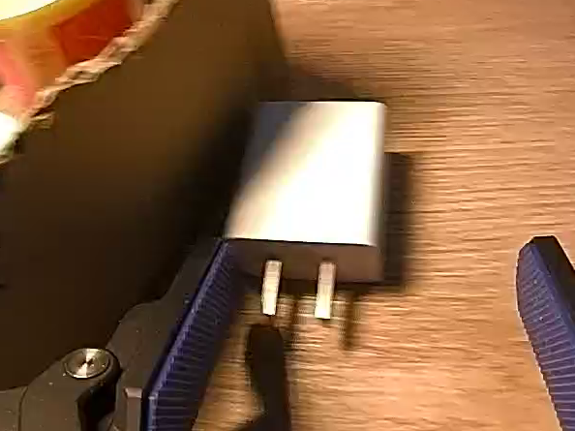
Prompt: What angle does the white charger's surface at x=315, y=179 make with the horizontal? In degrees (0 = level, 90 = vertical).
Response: 1°.

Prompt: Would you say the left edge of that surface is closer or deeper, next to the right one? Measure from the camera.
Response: Deeper.

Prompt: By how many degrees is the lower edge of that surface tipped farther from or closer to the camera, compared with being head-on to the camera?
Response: 33° closer.

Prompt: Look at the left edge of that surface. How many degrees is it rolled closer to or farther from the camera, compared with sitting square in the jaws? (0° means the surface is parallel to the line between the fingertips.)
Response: 5° farther.

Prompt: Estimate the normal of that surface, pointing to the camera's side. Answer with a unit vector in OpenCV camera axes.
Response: (-0.20, -0.49, -0.85)

